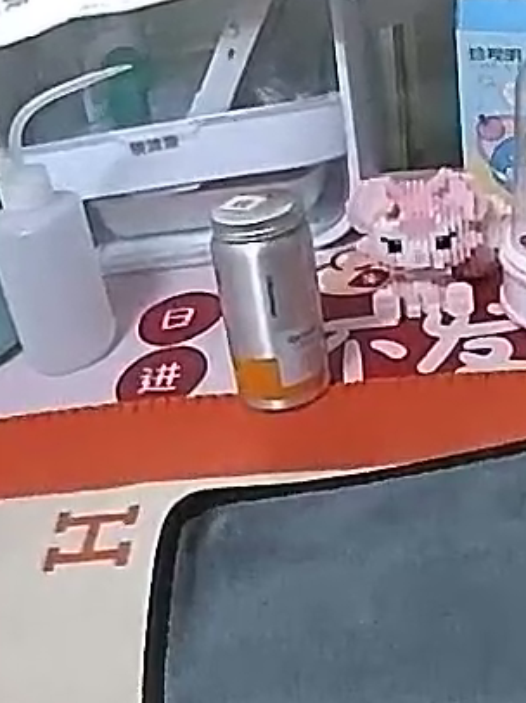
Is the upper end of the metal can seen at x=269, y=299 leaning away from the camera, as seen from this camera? No.
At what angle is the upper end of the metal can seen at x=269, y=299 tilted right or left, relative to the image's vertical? Left by 10 degrees.
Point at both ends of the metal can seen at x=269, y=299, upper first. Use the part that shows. x=251, y=190 and x=288, y=409
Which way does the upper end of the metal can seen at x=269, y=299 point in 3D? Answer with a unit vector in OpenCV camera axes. x=-0.18, y=-0.90, z=-0.41
